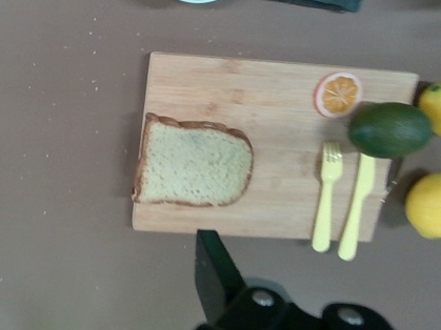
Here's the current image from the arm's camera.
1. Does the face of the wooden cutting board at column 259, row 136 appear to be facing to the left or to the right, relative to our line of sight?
To the right
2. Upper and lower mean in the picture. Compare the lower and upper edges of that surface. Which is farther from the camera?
The lower edge
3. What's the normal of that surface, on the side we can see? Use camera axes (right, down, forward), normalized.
x=0.26, y=0.43, z=-0.86
